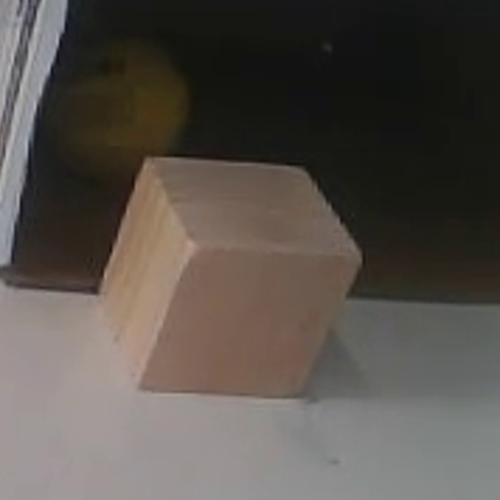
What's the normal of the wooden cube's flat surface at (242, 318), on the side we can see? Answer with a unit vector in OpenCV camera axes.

(0.31, 0.60, -0.74)

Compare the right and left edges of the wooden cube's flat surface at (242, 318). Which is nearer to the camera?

the left edge

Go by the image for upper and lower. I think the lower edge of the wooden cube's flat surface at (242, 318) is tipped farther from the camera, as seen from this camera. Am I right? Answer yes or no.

yes

